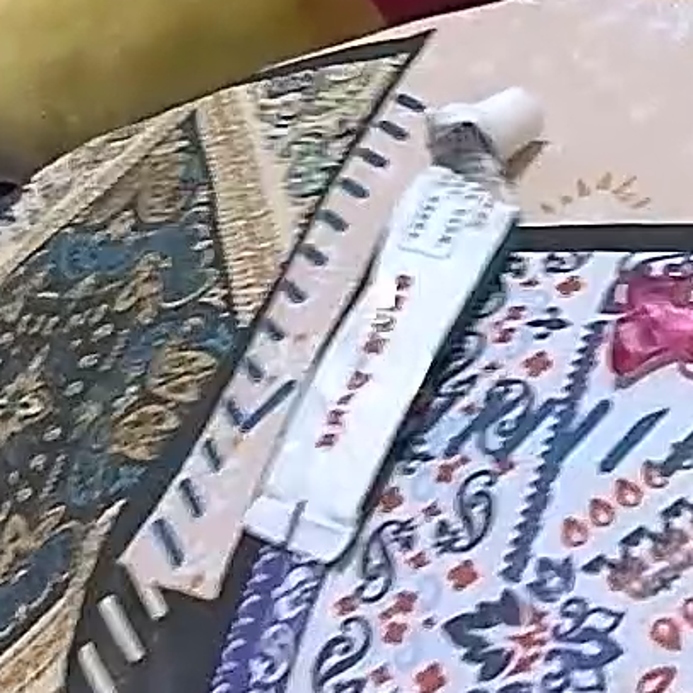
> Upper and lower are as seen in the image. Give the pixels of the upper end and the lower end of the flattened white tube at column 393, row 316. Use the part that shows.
column 515, row 84 and column 294, row 557
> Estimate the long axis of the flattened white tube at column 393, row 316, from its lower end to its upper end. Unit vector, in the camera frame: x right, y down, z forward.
x=0.42, y=-0.84, z=0.33
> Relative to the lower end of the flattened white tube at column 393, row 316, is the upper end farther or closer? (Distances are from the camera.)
Farther
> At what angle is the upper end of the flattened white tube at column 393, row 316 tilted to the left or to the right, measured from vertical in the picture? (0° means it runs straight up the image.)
Right by 25 degrees
